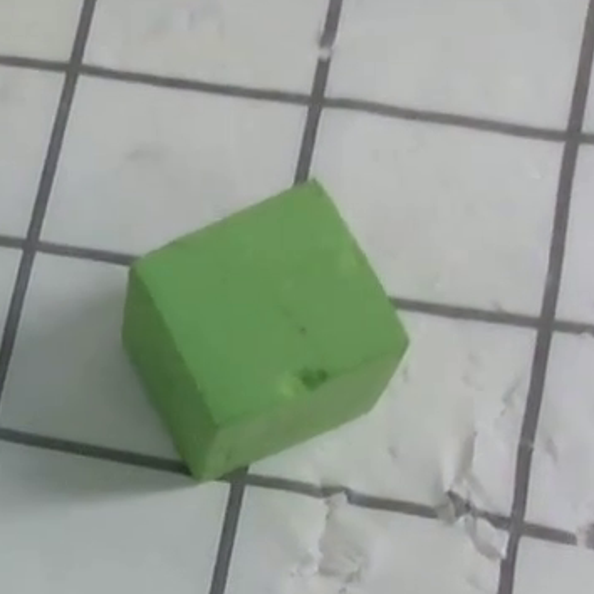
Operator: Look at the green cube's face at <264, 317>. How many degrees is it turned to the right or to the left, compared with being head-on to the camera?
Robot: right by 7 degrees
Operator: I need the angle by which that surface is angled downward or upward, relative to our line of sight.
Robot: up by 23 degrees
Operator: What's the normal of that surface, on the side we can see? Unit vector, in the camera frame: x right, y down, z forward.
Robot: [0.13, -0.40, -0.91]
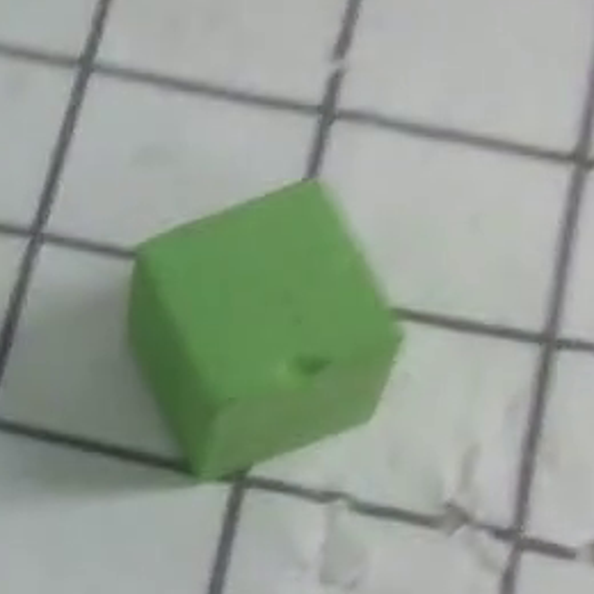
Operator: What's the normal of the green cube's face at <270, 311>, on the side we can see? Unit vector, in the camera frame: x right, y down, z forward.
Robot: [0.10, -0.43, -0.90]
